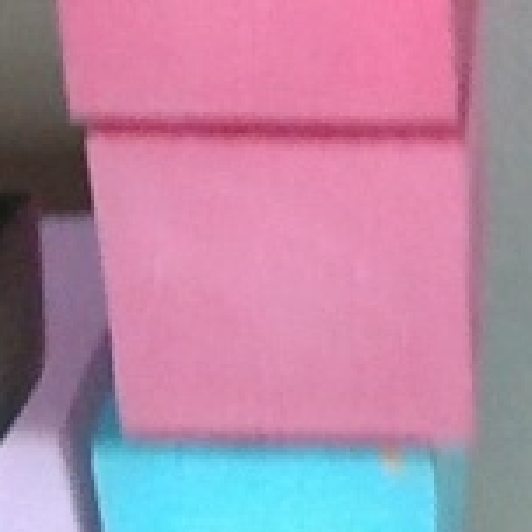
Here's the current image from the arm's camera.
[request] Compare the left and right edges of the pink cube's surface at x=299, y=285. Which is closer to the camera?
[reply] right
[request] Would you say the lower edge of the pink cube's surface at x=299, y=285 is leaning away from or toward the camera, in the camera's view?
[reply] away
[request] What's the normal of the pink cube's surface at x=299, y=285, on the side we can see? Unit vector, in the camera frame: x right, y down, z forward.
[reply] x=-0.15, y=0.64, z=-0.75
